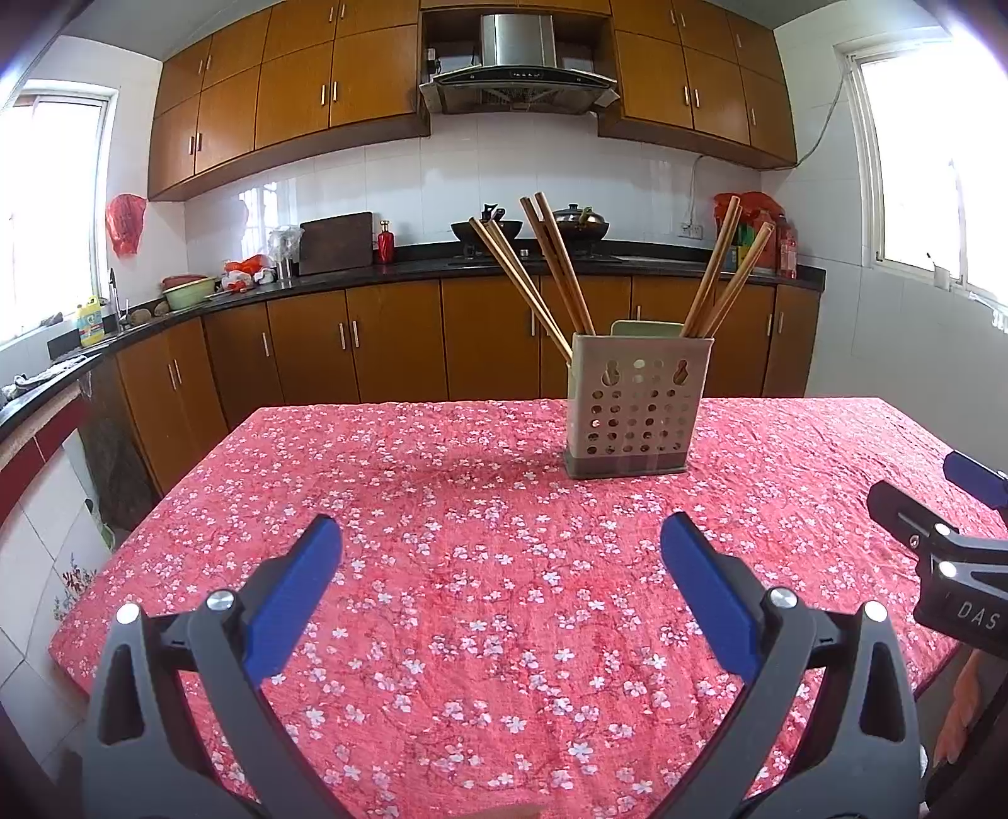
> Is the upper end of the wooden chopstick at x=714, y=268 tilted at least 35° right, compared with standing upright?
no
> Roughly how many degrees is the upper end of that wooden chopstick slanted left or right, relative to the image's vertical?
right by 19°
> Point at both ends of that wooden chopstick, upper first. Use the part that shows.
x=736, y=196 and x=687, y=339
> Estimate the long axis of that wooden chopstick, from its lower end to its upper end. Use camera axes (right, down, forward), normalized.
[0.25, -0.85, -0.47]
